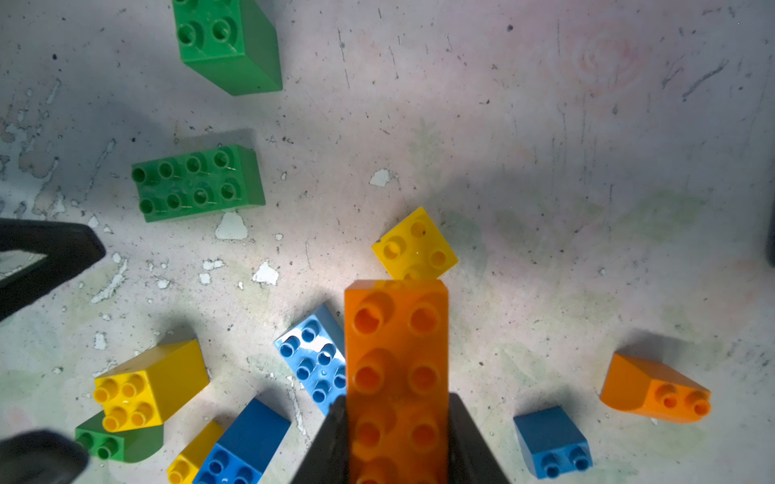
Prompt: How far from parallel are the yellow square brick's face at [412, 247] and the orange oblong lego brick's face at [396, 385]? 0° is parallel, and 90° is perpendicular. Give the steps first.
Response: Normal (right, down, forward): [-0.02, 0.07, -1.00]
Other normal: [-0.03, -0.01, -1.00]
Result: 4°.

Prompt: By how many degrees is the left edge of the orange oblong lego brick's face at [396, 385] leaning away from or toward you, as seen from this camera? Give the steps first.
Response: Normal (right, down, forward): [-0.03, -0.01, -1.00]
Result: 0°.

